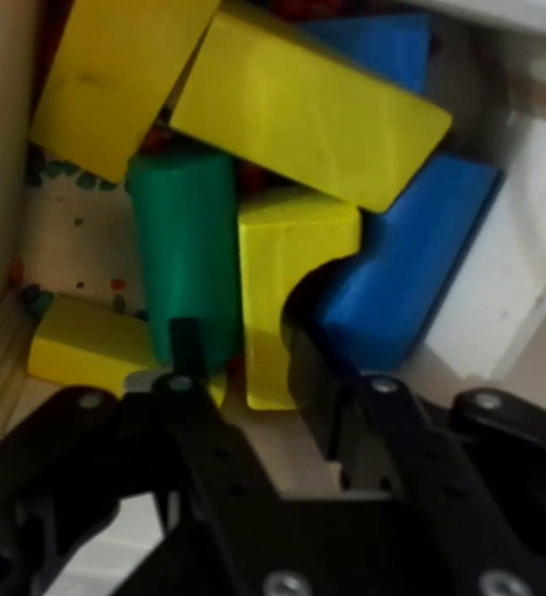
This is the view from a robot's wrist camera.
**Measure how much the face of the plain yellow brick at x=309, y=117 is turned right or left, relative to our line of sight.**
Right by 4°.

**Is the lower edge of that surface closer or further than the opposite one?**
Further.

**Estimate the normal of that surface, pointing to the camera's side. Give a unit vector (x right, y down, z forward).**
x=0.00, y=0.51, z=-0.86

